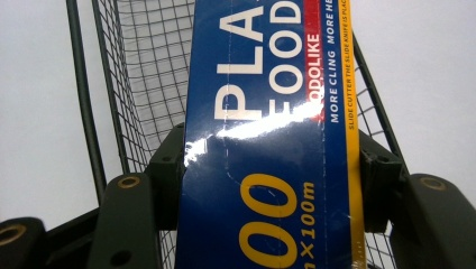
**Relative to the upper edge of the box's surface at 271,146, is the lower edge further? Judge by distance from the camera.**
no

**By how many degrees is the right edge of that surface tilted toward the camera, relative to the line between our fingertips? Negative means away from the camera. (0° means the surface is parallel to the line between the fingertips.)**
3

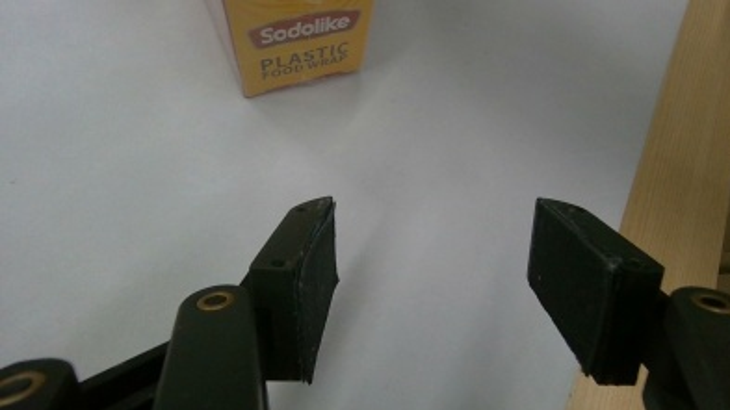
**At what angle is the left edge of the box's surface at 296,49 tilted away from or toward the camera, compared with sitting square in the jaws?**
toward by 23 degrees

